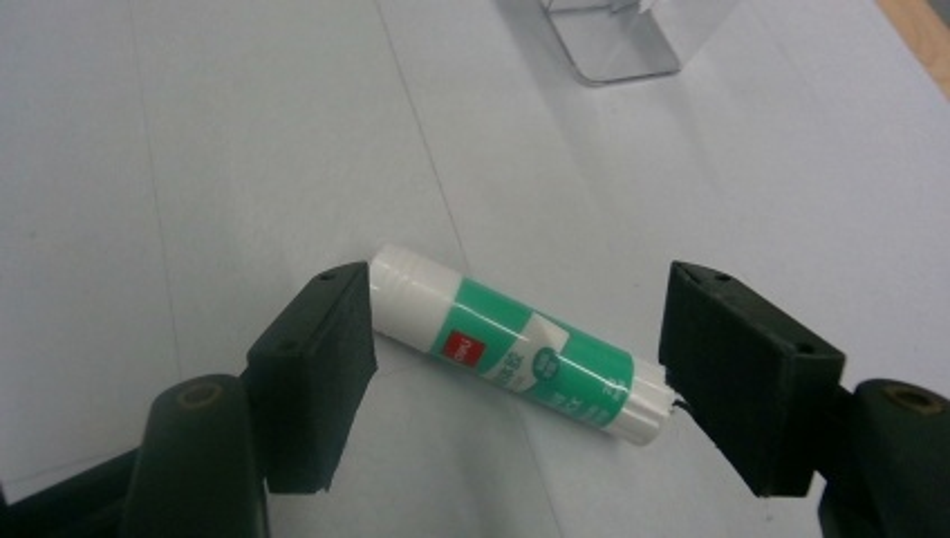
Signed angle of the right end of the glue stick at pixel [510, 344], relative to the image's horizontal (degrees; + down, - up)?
26

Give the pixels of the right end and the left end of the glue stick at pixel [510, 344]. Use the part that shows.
[666, 420] and [366, 274]

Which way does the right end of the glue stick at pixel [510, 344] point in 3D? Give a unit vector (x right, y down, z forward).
[0.90, 0.44, 0.03]

